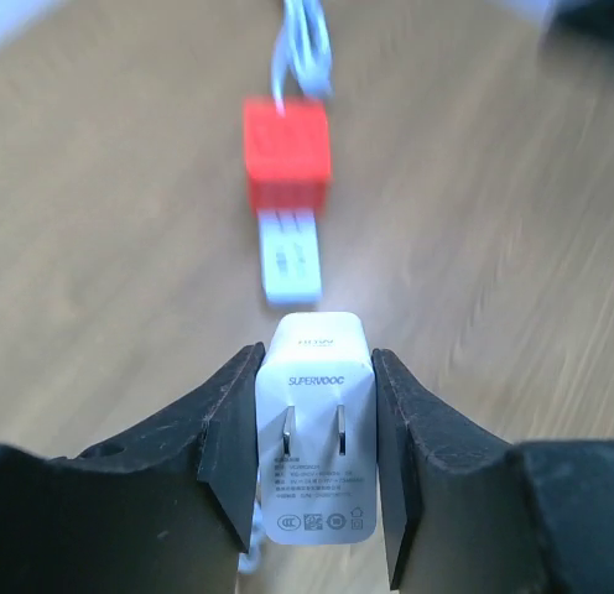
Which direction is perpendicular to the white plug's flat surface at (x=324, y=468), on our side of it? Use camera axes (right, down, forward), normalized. x=-0.03, y=0.20, z=-0.98
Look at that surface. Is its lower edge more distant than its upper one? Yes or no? yes
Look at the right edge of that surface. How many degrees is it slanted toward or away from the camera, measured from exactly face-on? 0°
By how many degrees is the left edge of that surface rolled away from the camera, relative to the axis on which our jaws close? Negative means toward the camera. -2
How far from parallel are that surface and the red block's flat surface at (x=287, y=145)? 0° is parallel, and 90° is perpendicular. 32°
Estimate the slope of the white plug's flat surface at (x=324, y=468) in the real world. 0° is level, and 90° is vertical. 33°
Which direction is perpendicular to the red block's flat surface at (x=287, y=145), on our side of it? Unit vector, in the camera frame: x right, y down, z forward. x=0.07, y=-0.34, z=-0.94
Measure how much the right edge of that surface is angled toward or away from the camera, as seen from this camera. away by 3°
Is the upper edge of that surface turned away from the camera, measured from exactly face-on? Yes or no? yes
